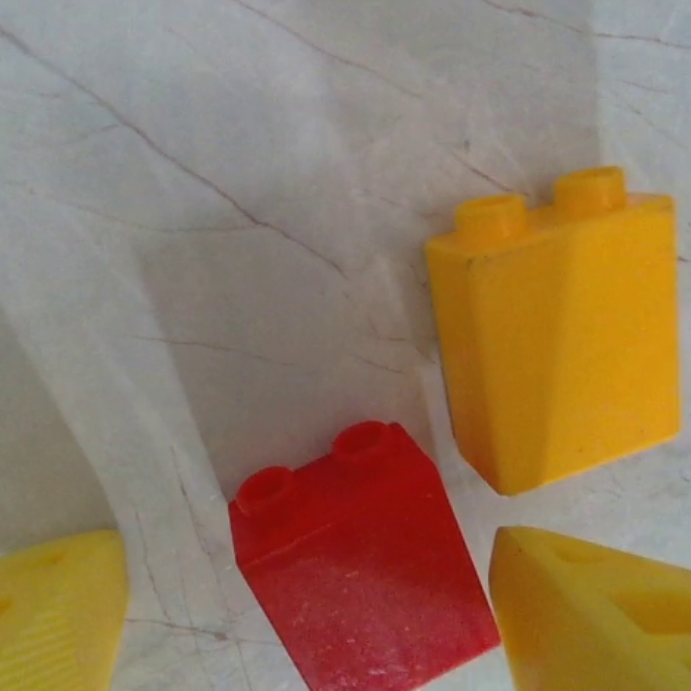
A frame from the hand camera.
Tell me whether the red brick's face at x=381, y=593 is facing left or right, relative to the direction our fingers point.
right
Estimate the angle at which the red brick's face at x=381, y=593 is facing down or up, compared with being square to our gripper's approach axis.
up by 11°
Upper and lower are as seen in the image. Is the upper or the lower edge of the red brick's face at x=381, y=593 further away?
the lower edge
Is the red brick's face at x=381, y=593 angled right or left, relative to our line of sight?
right
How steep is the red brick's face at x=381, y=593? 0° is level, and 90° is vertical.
2°
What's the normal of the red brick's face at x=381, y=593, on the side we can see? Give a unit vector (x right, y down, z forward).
(0.26, 0.26, -0.93)
